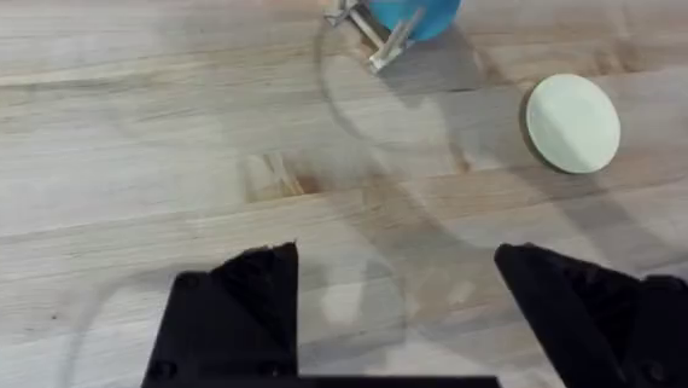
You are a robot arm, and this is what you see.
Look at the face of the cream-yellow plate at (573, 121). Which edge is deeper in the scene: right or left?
Right.
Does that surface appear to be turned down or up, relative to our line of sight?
Up.
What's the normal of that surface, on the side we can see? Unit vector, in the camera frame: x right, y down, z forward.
[0.24, -0.24, -0.94]
